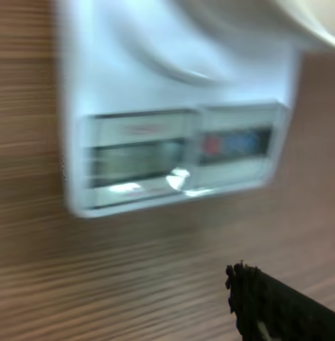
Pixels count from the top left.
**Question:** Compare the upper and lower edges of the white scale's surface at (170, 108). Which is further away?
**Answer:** lower

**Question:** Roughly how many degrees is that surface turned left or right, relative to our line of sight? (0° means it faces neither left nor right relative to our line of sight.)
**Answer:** right by 35°

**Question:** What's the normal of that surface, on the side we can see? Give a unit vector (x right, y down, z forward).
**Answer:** (0.56, 0.36, -0.75)

